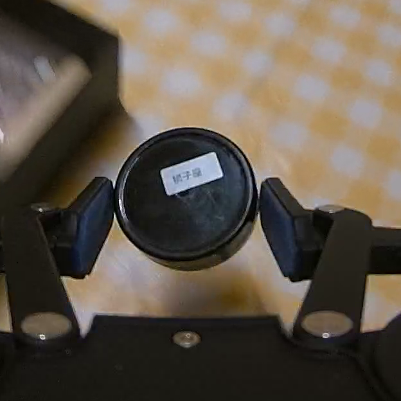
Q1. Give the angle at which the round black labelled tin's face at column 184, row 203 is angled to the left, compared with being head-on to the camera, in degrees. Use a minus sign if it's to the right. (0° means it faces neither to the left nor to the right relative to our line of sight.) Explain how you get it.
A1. Normal (right, down, forward): (-0.15, -0.31, -0.94)
Result: 11

